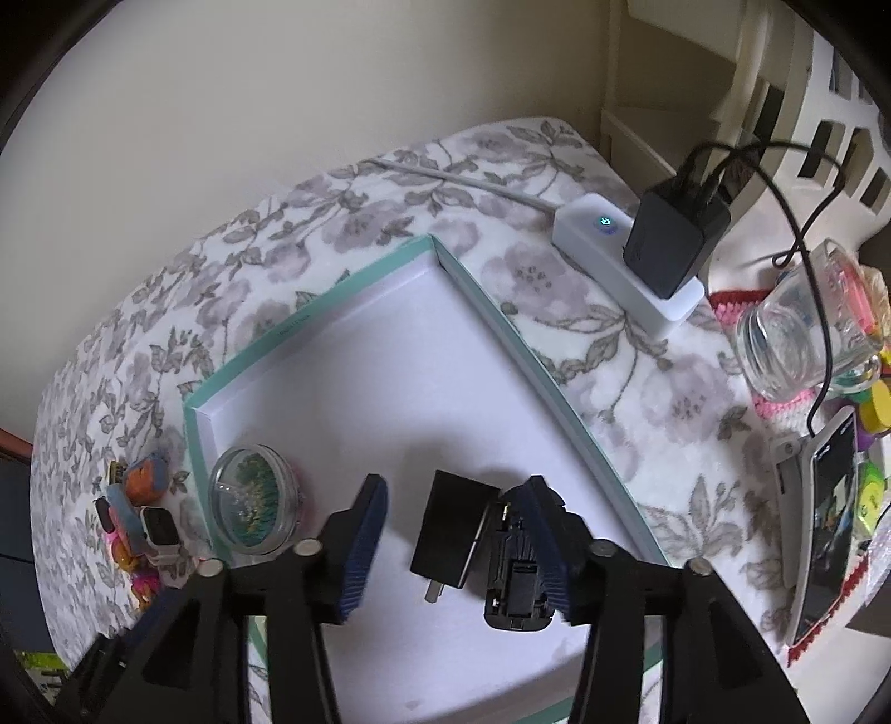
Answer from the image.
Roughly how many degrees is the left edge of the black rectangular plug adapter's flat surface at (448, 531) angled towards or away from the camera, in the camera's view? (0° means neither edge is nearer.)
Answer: away by 12 degrees
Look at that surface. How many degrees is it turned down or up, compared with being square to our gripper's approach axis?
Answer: up by 30 degrees
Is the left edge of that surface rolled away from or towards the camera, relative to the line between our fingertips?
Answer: away
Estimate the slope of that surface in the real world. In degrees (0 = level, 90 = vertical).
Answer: 5 degrees
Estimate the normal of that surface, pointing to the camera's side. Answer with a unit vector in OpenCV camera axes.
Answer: (-0.21, -0.34, -0.92)
